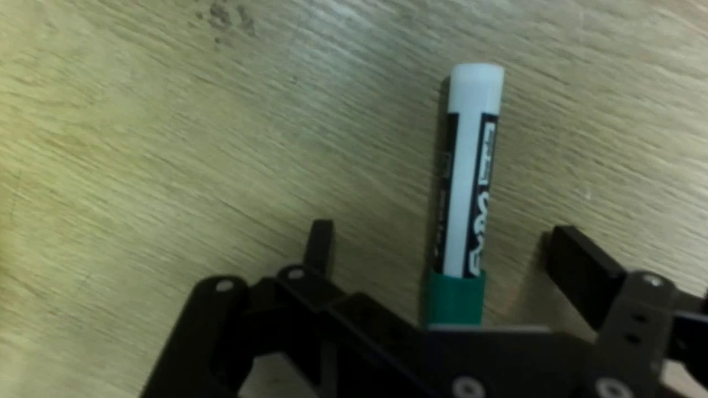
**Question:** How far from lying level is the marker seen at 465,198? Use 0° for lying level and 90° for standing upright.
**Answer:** 2 degrees

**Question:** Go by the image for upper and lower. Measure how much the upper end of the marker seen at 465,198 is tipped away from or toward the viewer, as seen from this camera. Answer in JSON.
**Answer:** {"direction": "toward", "degrees": 4}

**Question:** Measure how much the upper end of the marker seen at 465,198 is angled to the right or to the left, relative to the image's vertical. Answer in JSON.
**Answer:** {"direction": "right", "degrees": 6}

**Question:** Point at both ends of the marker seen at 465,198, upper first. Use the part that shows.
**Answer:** 480,63 and 451,331

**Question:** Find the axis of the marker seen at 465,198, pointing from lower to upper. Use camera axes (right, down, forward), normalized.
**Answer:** (0.08, -0.99, -0.09)

